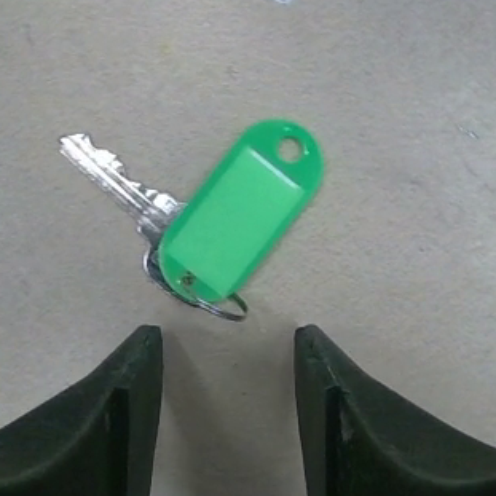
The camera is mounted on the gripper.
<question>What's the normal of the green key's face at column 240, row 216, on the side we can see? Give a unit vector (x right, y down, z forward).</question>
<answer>x=0.02, y=0.02, z=-1.00</answer>
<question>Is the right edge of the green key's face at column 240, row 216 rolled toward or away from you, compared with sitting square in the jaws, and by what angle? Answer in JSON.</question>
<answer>{"direction": "none", "degrees": 0}</answer>
